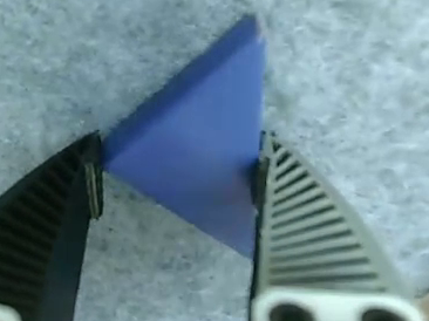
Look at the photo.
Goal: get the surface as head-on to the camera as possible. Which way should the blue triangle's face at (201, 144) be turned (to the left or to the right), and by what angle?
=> Turn it left by 2 degrees.
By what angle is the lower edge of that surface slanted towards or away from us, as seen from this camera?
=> Away by 45 degrees.
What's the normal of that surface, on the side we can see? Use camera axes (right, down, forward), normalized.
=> [0.04, 0.73, -0.68]
